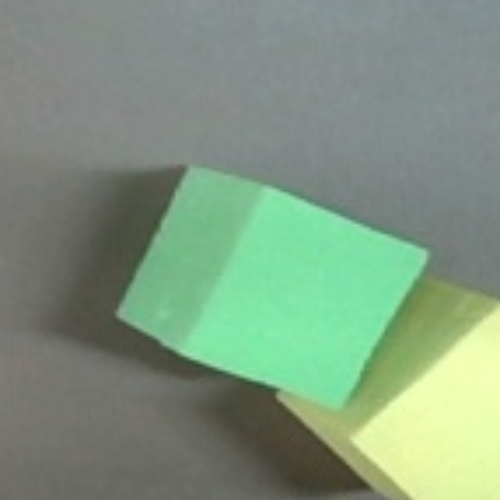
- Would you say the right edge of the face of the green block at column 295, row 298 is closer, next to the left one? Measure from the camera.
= No
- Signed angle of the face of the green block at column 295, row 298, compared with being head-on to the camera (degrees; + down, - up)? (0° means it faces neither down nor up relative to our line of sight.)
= 13
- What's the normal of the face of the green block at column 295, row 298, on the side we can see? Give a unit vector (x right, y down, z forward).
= (0.38, 0.17, -0.91)
